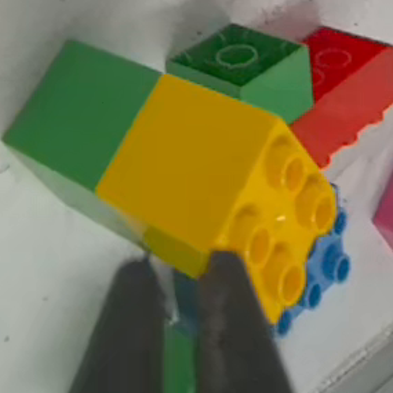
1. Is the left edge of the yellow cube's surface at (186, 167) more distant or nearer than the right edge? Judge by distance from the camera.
more distant
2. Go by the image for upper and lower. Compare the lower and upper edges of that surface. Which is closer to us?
the lower edge
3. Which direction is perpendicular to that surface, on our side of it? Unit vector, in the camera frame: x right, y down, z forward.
(-0.43, -0.47, -0.77)
